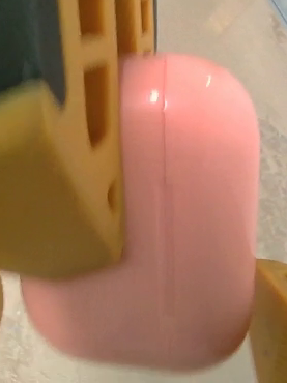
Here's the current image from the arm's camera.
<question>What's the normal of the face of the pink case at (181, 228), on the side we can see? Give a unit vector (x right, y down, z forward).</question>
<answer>(0.20, 0.31, -0.93)</answer>
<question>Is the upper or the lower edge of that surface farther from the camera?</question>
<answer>The lower edge</answer>
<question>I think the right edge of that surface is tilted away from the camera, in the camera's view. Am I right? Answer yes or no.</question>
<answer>Yes</answer>
